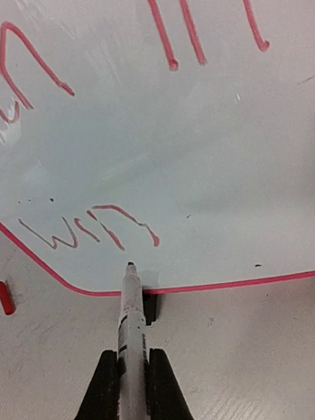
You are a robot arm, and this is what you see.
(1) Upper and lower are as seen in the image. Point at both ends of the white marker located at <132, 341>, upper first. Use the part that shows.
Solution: <132, 262> and <133, 419>
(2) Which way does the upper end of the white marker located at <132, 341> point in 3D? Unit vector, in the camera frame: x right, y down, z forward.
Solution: [-0.08, -0.34, 0.94]
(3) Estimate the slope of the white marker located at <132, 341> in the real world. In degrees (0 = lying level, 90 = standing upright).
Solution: 38°
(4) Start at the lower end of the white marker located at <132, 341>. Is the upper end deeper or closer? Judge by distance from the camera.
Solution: deeper
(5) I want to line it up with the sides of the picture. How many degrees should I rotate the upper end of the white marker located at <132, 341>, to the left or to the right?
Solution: 0°
